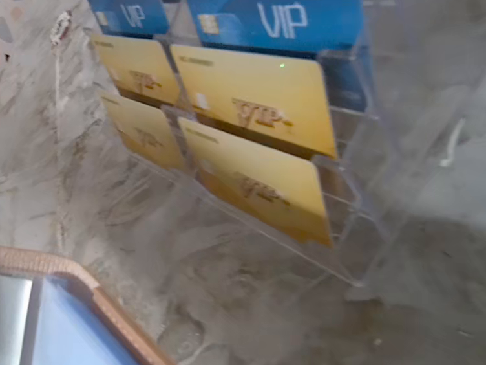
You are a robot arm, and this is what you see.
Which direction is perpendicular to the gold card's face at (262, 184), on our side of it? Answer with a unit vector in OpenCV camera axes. x=-0.70, y=0.59, z=-0.41
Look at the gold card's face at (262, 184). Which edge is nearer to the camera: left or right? the right edge
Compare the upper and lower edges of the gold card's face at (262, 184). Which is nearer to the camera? the upper edge
